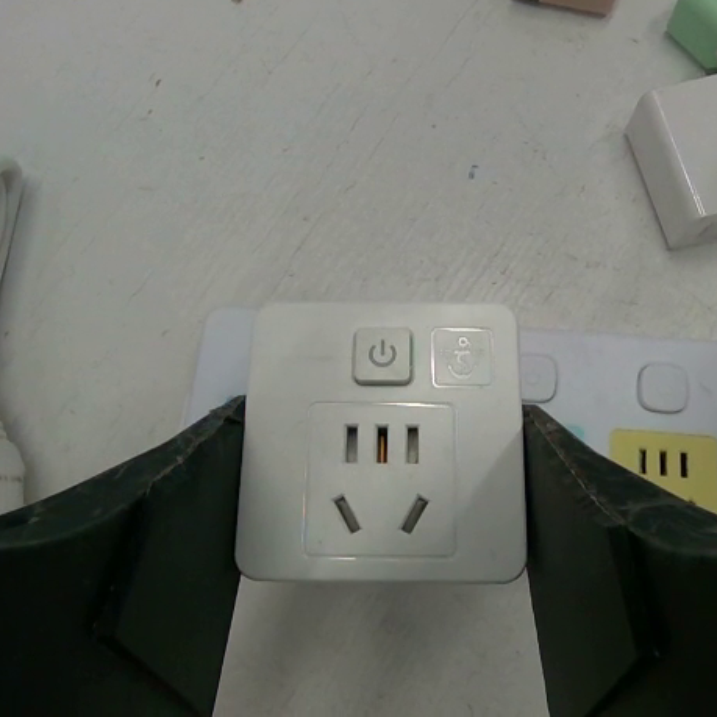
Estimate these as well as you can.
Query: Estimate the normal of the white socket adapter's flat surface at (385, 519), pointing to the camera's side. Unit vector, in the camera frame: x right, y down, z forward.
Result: x=-0.10, y=-0.24, z=-0.96
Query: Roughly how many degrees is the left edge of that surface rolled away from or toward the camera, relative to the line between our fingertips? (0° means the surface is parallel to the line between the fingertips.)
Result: 0°
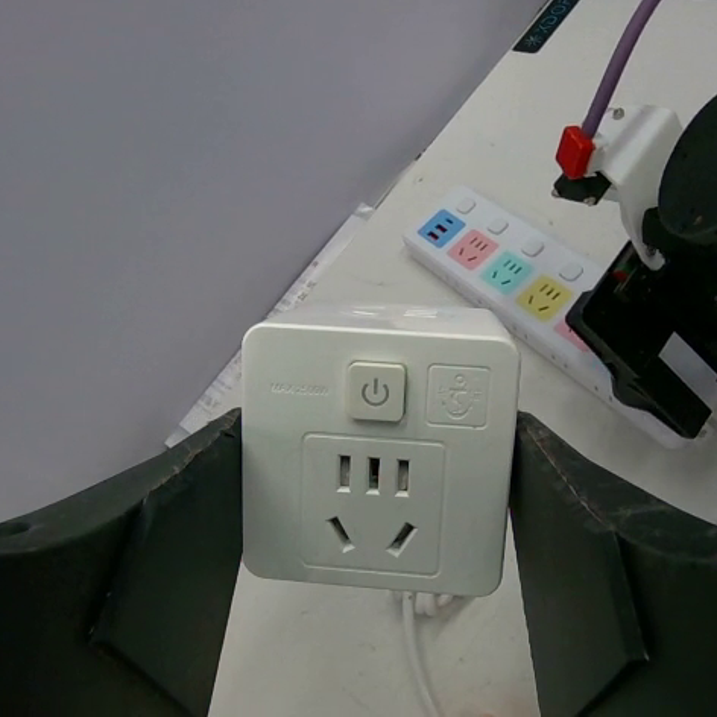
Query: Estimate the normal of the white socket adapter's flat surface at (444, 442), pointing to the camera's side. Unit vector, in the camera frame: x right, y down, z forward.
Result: x=-0.16, y=0.12, z=-0.98
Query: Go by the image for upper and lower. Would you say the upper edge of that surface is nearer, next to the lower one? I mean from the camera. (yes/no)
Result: yes
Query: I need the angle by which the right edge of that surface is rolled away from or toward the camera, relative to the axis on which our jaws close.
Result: toward the camera by 4°
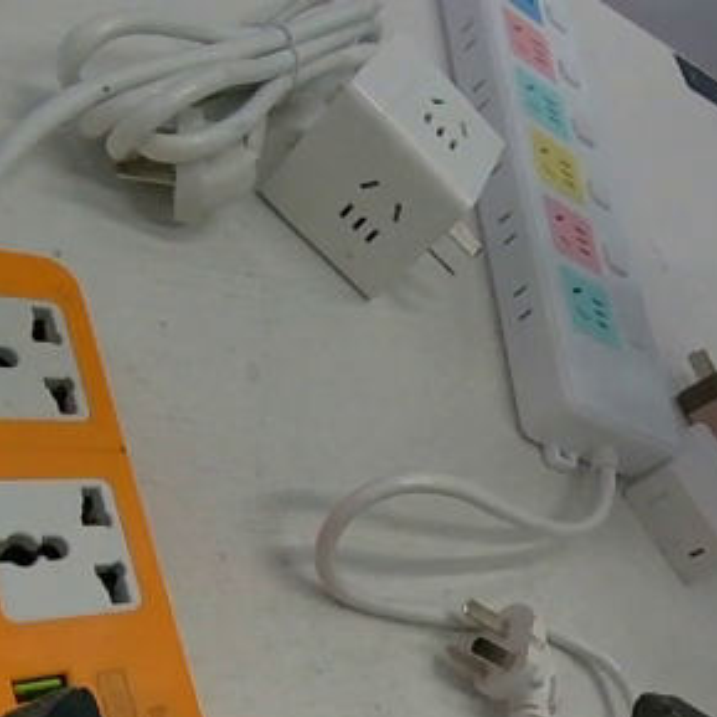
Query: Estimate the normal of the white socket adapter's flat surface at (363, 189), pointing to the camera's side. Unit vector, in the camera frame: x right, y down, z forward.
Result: x=-0.29, y=0.60, z=-0.75
